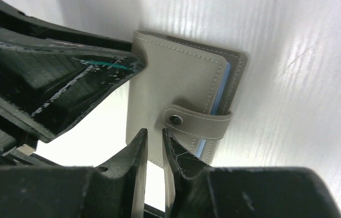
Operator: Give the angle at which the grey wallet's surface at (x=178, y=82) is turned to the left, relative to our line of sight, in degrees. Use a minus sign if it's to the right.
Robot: 26
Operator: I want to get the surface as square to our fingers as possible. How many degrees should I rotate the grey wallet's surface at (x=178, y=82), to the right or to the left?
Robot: turn it right by 34°
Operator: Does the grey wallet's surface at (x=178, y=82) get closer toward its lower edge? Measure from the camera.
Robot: no
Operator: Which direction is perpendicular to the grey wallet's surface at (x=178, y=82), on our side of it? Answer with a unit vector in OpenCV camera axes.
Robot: x=-0.46, y=0.33, z=-0.83
